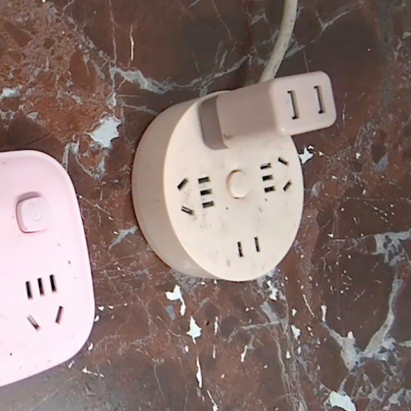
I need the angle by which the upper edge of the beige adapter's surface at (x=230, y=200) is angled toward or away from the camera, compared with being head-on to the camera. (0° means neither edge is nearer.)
Away by 4 deg.
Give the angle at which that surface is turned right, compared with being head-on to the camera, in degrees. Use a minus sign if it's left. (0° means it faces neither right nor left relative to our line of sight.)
46
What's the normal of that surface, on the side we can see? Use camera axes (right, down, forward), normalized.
(0.68, -0.04, -0.73)
